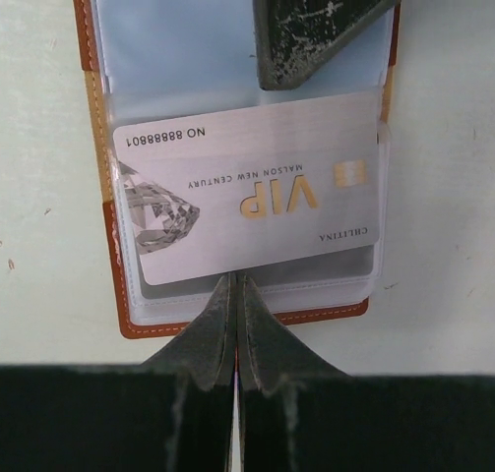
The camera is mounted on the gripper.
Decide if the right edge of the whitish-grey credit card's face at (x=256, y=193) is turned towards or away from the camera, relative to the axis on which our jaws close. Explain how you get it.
Normal (right, down, forward): (0.20, 0.28, -0.94)
Line between the fingertips: (1.00, 0.00, 0.02)
Result: away
